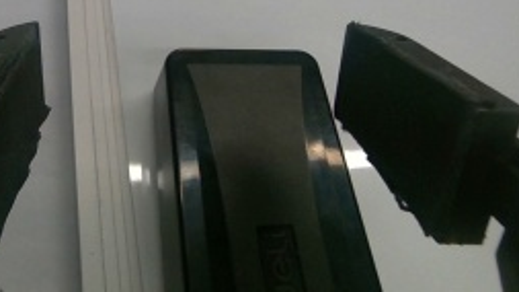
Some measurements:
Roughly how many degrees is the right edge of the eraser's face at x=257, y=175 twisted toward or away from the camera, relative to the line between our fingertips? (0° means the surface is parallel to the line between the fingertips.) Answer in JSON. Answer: {"direction": "away", "degrees": 6}
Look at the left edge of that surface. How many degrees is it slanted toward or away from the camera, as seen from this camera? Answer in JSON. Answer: {"direction": "toward", "degrees": 19}
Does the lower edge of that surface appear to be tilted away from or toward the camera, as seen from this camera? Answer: Toward.
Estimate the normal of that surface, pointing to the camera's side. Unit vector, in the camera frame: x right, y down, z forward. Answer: x=0.32, y=-0.34, z=-0.88
